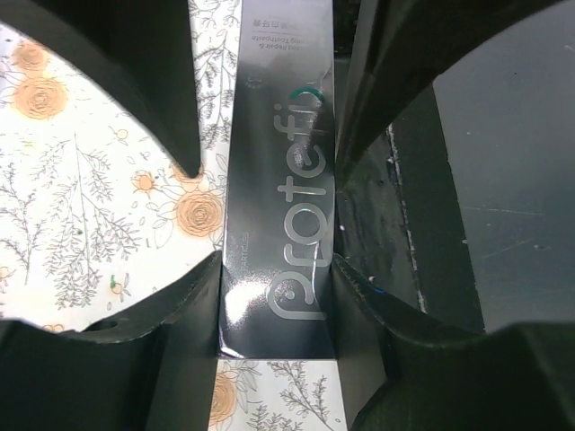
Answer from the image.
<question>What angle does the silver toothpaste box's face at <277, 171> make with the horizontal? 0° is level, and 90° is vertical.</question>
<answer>6°.</answer>
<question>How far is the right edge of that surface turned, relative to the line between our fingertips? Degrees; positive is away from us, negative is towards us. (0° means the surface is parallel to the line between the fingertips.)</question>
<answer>4</answer>
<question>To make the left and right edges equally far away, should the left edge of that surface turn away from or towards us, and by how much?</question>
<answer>Turn it 4° away from us.</answer>
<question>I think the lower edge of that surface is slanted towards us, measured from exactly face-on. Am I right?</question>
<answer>Yes.</answer>
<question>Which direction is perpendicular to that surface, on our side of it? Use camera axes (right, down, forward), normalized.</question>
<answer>(0.09, -0.29, -0.95)</answer>
